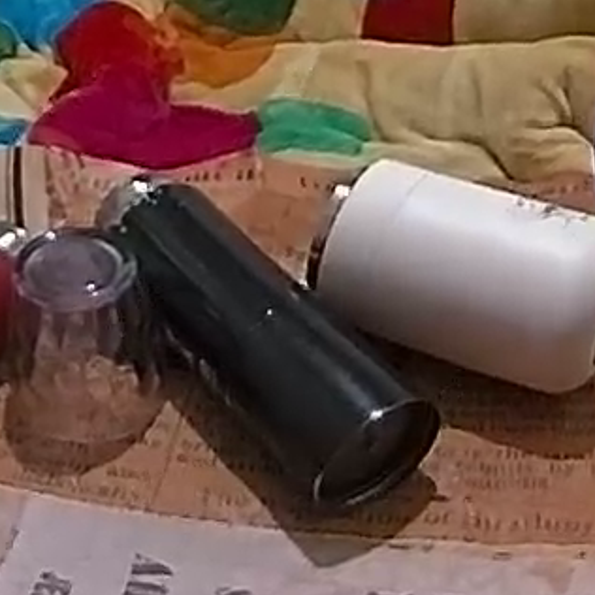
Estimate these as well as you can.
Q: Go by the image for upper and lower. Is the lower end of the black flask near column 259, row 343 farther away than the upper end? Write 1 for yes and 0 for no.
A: 0
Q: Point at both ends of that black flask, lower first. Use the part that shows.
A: column 395, row 490 and column 126, row 191
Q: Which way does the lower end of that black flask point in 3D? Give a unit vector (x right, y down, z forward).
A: x=0.56, y=0.60, z=-0.57
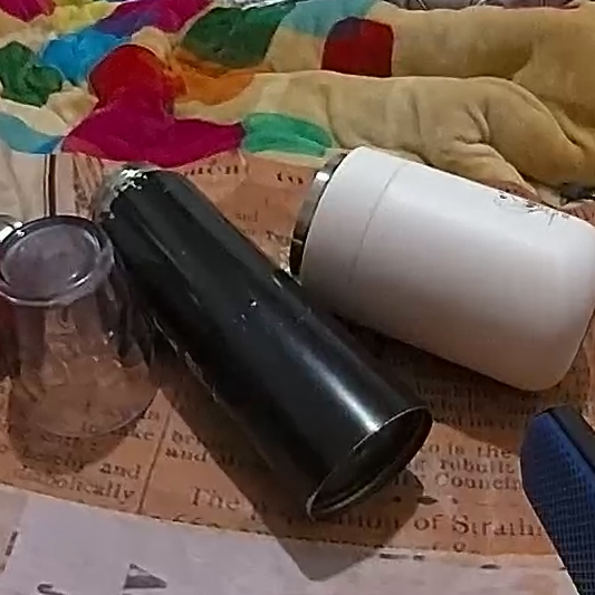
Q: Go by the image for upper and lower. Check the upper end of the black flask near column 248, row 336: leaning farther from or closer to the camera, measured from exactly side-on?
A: Farther
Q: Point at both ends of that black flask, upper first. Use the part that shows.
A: column 112, row 183 and column 386, row 486
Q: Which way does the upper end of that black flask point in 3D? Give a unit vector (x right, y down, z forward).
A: x=-0.60, y=-0.59, z=0.54
